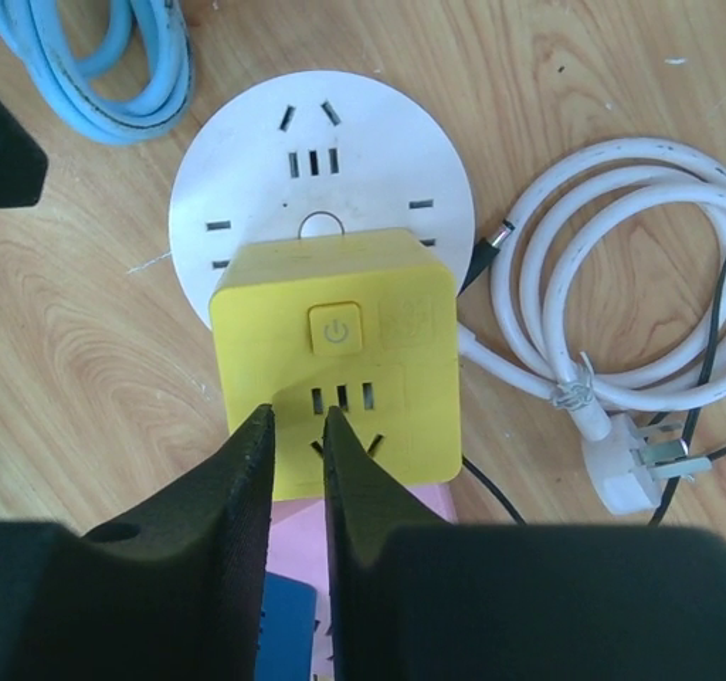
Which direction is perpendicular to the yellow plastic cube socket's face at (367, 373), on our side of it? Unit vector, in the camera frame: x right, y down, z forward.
x=0.07, y=0.29, z=-0.96
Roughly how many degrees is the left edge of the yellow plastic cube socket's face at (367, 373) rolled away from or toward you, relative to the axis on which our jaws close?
Toward me by 1 degree
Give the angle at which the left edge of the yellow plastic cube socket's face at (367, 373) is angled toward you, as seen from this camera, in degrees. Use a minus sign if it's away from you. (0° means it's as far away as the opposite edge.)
5
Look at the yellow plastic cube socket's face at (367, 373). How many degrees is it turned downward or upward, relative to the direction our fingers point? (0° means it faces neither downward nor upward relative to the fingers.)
Upward by 33 degrees
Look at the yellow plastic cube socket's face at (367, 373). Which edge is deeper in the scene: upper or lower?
The lower edge
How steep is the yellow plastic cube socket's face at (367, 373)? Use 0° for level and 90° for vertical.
1 degree
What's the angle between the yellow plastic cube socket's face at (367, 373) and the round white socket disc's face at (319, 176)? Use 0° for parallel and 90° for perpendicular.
1 degree
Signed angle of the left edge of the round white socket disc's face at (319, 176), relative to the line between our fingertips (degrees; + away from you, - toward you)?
0
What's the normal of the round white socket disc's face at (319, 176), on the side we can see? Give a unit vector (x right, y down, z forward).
x=0.06, y=0.29, z=-0.95
